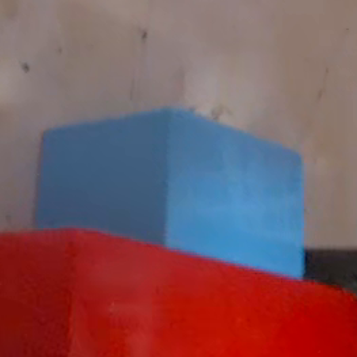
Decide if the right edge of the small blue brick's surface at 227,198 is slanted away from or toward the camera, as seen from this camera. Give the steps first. Normal (right, down, forward): [0.69, -0.04, -0.72]
Result: away from the camera
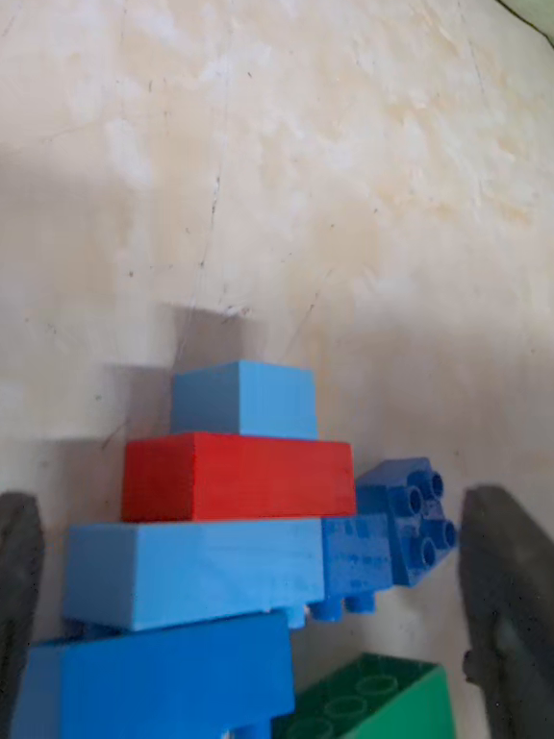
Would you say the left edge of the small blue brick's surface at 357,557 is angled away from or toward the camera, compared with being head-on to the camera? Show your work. Normal (right, down, forward): [0.74, -0.12, -0.66]
Result: toward the camera
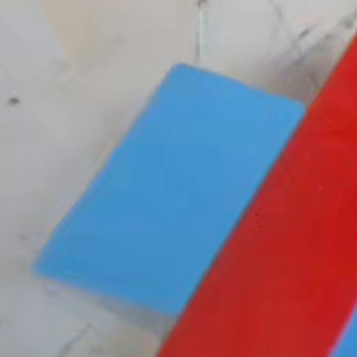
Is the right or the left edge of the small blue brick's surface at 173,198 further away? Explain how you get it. Normal (right, down, forward): [-0.39, -0.40, -0.83]
Result: the left edge
